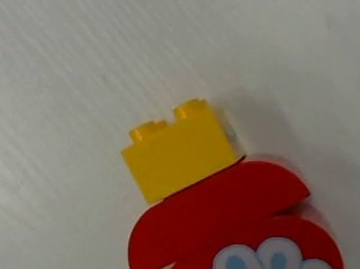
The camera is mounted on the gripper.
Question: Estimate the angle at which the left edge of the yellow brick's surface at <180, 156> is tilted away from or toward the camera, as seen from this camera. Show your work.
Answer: Normal (right, down, forward): [-0.19, 0.01, -0.98]
Result: 11 deg away

